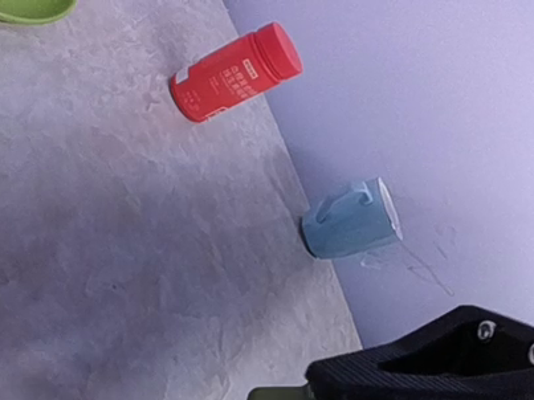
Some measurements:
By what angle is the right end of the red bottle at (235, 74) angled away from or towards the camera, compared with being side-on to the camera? 16° towards
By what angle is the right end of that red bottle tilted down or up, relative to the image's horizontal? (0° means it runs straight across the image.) 28° up
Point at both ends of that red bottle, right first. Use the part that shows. (294, 45) and (178, 106)
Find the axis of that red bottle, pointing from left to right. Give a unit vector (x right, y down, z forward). x=0.87, y=-0.37, z=-0.33
